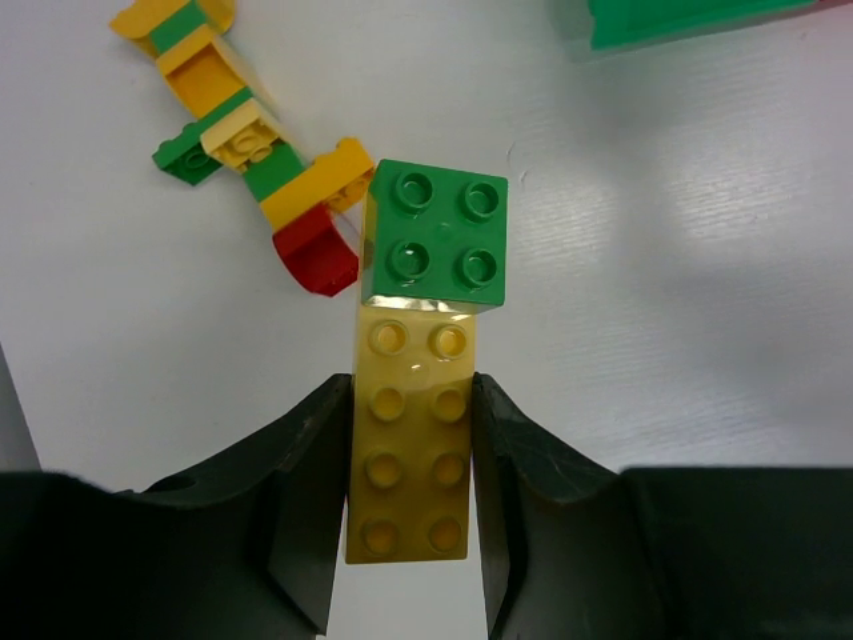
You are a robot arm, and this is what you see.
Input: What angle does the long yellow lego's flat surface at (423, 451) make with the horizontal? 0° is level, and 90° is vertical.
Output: 17 degrees
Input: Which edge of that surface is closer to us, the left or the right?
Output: left
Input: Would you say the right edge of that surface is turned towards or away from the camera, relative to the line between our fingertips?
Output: away
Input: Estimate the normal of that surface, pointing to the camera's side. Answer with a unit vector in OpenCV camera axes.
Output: (0.16, -0.09, -0.98)
